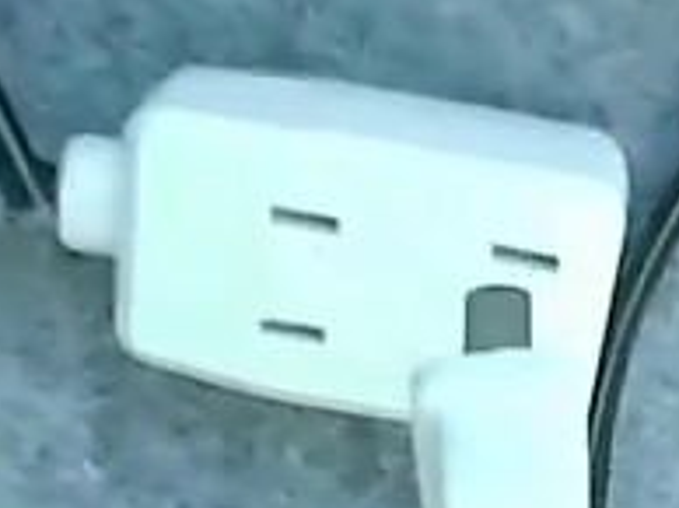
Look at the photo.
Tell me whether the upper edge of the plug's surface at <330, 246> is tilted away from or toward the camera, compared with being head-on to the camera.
Toward.
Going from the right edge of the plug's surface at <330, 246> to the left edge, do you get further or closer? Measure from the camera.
Further.
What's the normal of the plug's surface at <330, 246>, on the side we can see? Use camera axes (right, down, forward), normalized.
(-0.21, 0.35, -0.91)
